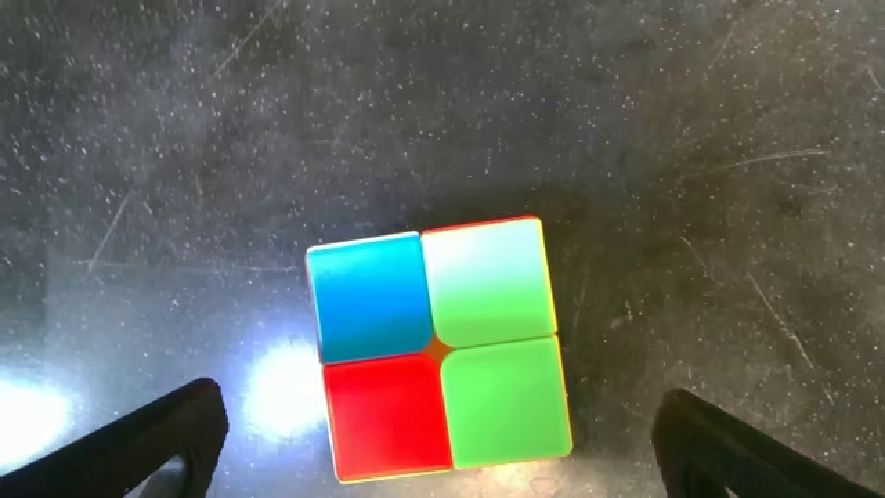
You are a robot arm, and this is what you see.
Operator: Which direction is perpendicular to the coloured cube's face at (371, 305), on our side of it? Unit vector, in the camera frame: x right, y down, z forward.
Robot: [-0.04, -0.03, -1.00]
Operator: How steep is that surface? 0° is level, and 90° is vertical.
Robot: 1 degree
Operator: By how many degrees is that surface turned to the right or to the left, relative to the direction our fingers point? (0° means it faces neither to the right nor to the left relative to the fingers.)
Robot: to the left by 3 degrees
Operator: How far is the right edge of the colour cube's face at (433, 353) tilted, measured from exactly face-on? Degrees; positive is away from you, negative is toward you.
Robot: -4
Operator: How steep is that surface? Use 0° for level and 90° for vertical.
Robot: 0 degrees
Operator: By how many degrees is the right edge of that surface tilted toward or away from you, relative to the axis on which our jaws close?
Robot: toward me by 3 degrees
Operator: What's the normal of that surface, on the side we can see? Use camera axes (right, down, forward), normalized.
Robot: [-0.05, -0.03, -1.00]
